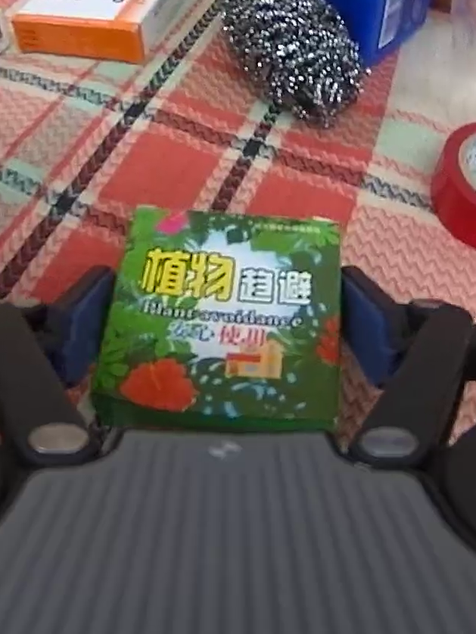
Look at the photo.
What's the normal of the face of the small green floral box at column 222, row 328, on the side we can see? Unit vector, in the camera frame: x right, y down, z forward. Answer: [-0.02, -0.41, -0.91]
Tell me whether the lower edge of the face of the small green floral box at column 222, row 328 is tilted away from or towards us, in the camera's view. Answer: towards
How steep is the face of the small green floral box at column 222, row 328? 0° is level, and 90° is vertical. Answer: 3°
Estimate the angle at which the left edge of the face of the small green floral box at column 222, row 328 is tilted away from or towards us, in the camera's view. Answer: away by 3°
